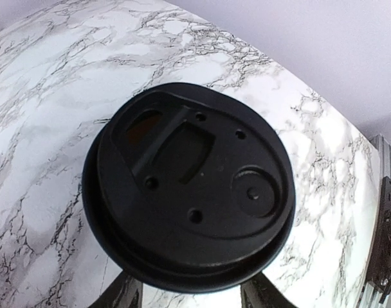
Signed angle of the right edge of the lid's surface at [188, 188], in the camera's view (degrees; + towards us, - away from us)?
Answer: -7
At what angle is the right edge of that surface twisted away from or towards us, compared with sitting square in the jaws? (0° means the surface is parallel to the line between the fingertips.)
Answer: 8° away from us
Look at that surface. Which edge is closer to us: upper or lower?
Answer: The lower edge
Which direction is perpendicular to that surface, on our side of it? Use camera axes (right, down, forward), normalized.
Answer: x=0.14, y=-0.56, z=-0.82
